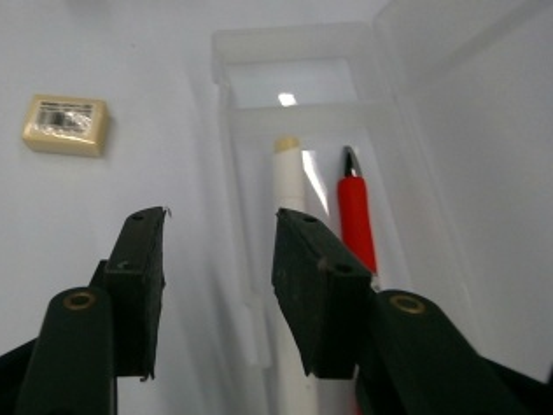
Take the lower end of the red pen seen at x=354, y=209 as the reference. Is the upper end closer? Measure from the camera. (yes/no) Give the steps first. Ends: upper x=345, y=146; lower x=364, y=274
Axis, lower to upper (right, down, forward): (-0.05, -0.92, 0.39)
Result: No
